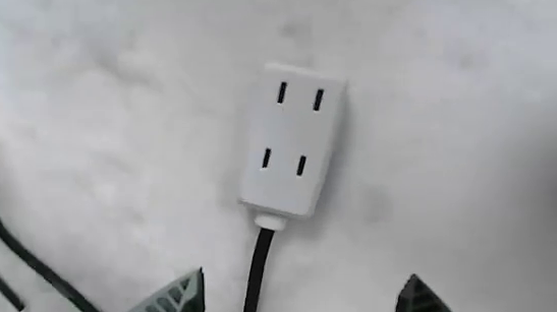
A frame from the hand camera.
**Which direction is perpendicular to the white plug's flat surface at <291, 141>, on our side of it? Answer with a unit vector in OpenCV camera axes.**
(-0.04, 0.11, -0.99)

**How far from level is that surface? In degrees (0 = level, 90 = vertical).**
4 deg

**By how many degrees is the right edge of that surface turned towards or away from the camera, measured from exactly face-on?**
1 deg towards

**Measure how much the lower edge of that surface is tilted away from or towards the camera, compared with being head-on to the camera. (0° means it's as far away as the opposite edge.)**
5 deg away

